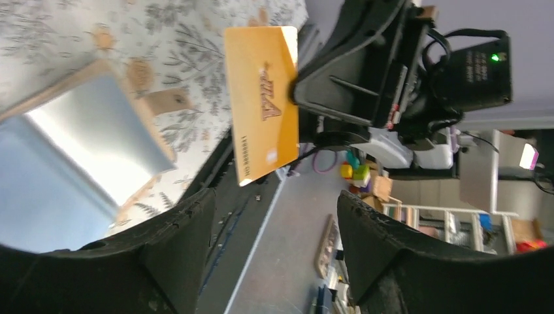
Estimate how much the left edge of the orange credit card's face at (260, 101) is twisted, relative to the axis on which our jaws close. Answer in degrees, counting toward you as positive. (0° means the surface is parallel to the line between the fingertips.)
47

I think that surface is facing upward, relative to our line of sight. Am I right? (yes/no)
No.

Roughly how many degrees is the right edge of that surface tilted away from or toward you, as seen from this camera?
44° away from me.

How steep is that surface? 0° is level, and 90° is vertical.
21°.

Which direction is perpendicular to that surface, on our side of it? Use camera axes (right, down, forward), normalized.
(0.73, 0.24, -0.64)

